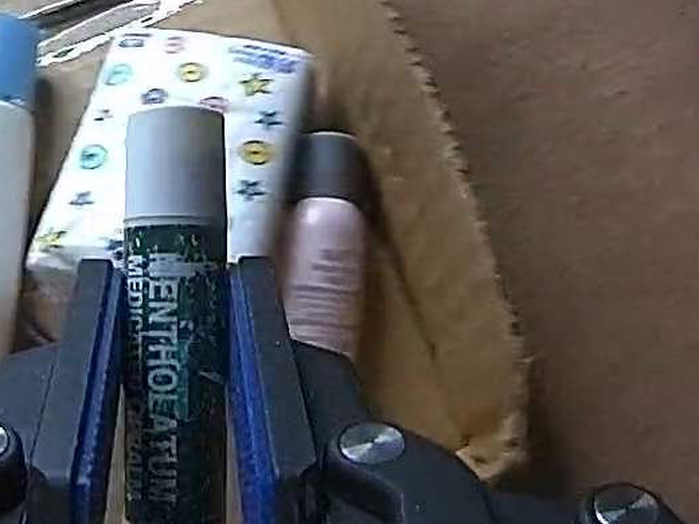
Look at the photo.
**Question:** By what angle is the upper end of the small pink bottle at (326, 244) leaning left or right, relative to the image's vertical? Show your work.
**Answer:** Ends: upper (334, 132); lower (317, 355)
Result: right by 4°

